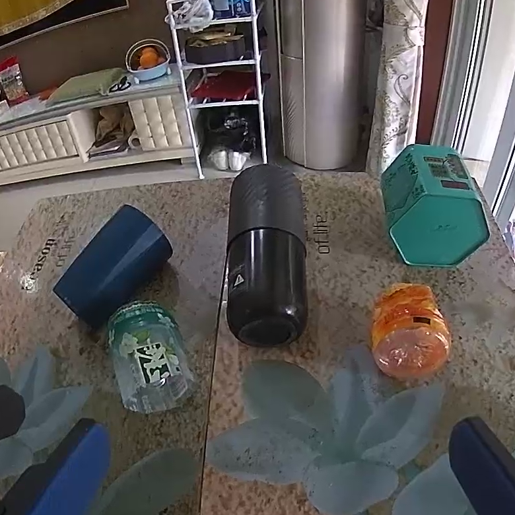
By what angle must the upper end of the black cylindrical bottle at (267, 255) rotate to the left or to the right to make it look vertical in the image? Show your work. Ends: upper (270, 164); lower (264, 346)
Result: turn it to the left by 2°
